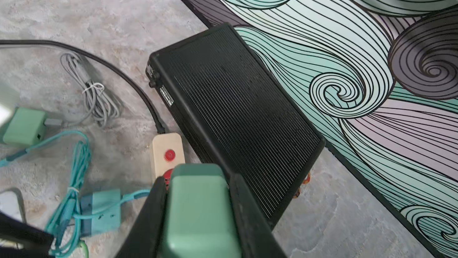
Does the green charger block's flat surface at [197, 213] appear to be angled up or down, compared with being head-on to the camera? Up.
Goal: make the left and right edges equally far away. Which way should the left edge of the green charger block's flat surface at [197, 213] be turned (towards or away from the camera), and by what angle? Turn it 5 degrees away from the camera.
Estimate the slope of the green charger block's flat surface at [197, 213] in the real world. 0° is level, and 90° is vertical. 44 degrees.
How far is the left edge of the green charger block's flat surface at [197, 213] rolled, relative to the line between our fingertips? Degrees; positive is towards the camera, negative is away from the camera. 3
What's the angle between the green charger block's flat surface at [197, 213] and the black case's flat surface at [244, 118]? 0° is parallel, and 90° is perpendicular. 45 degrees.
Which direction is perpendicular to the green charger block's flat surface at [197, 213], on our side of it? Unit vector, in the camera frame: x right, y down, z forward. [0.11, -0.87, -0.47]
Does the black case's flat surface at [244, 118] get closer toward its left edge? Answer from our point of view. Yes.
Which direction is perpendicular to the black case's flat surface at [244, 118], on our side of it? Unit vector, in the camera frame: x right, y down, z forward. [0.48, -0.31, -0.82]
